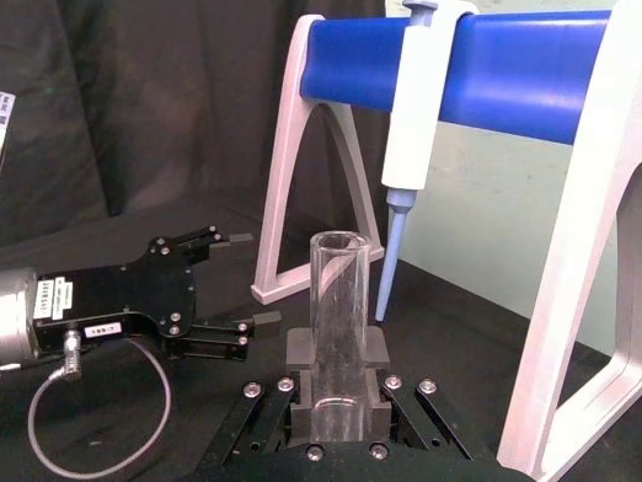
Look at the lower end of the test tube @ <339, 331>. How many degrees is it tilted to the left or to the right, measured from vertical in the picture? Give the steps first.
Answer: Ends: lower <338, 442>; upper <340, 231>
Result: 0 degrees.
